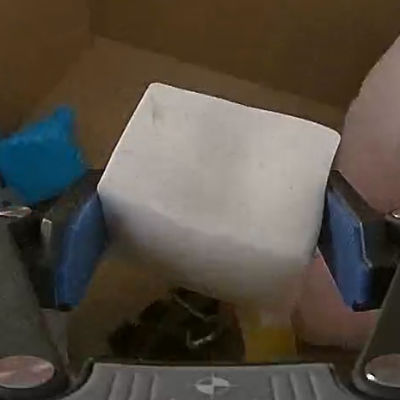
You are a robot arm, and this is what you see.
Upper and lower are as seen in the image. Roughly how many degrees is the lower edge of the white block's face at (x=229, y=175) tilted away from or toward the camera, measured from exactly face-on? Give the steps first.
Normal (right, down, forward): [-0.02, -0.51, -0.86]
Result: toward by 33°

